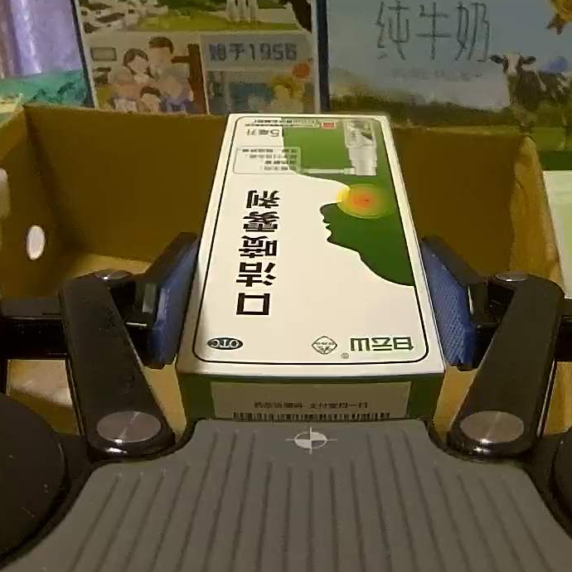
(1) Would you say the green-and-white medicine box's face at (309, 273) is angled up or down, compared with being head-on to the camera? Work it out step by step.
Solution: Normal (right, down, forward): (-0.02, -0.63, -0.78)
Result: Up
